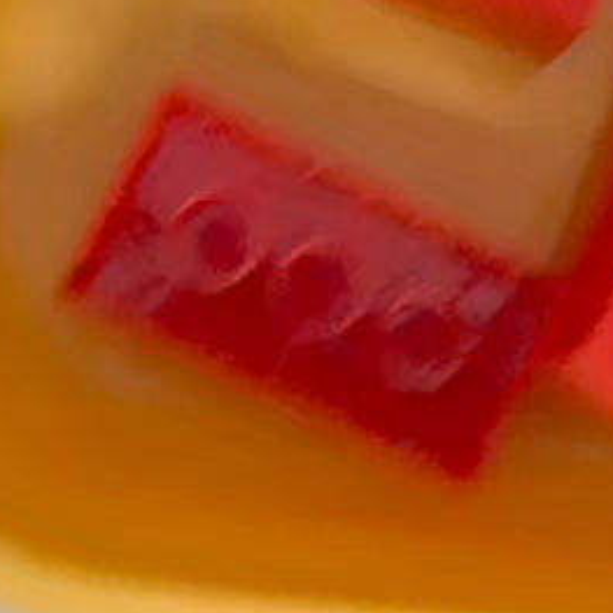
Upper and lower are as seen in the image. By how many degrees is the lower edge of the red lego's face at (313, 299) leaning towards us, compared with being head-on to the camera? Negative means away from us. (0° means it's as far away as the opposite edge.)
1
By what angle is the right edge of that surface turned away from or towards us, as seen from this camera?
0°.
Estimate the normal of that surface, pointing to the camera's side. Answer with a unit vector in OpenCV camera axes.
[0.00, -0.01, -1.00]
